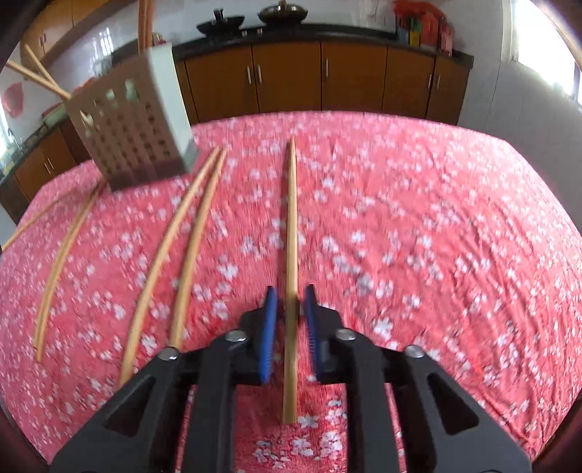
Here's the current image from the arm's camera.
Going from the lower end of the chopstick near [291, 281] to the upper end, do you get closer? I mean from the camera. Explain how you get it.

Ends: upper [292, 136]; lower [290, 423]
Axis, lower to upper (right, down, forward): x=0.01, y=-0.78, z=0.63
Result: no

